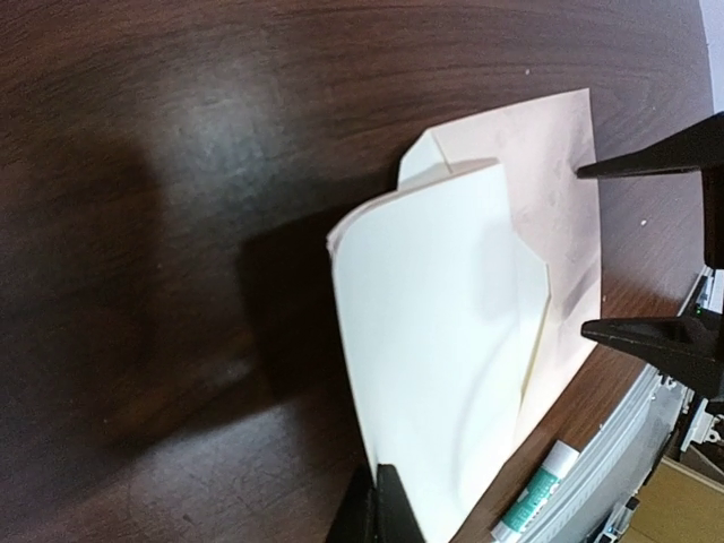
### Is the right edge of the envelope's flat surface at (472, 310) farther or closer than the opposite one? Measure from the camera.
Farther.

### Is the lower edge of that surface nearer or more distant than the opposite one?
More distant.

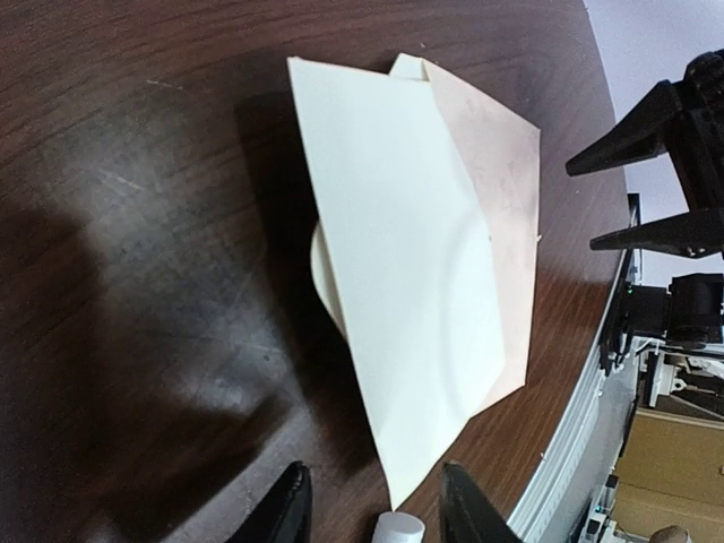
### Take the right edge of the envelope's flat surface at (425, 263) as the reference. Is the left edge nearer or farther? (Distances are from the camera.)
Nearer.

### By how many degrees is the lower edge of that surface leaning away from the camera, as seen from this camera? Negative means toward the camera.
-1

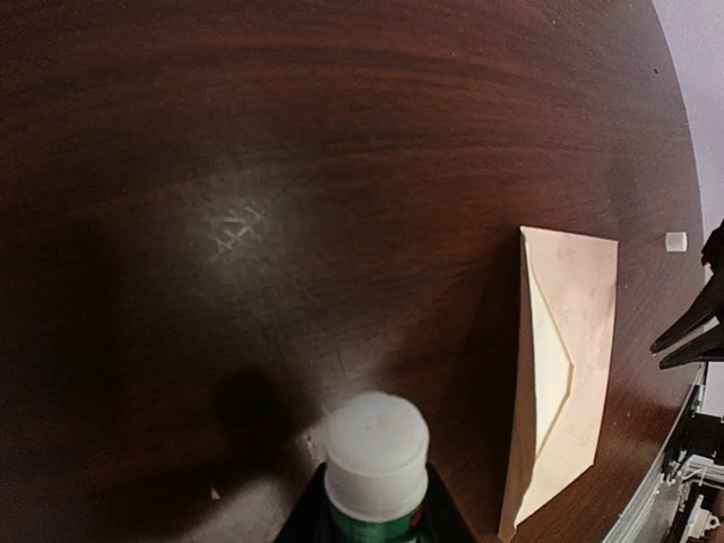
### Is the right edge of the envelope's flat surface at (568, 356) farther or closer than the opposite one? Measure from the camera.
Farther.

